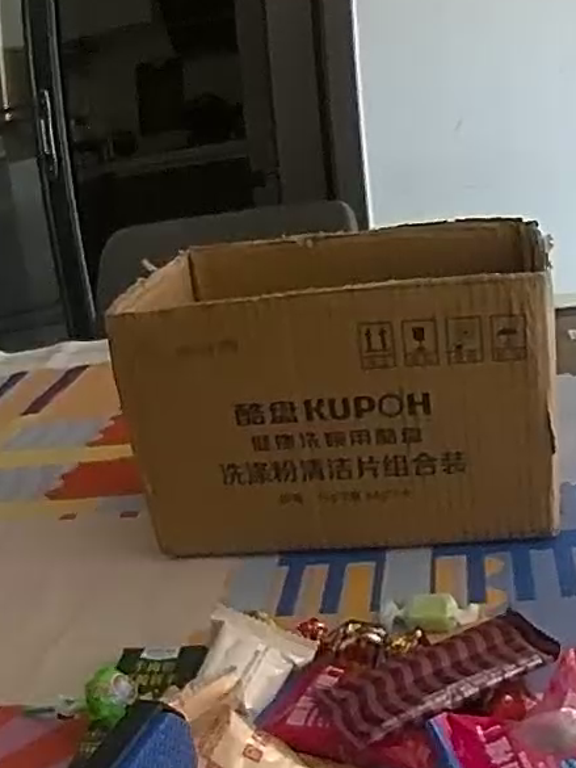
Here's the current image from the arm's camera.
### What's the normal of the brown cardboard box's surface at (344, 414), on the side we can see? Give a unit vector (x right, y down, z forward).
(-0.22, 0.40, -0.89)

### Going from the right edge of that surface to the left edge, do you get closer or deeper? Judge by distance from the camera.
deeper

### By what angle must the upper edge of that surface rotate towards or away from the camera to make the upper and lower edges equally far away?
turn it 26° away from the camera

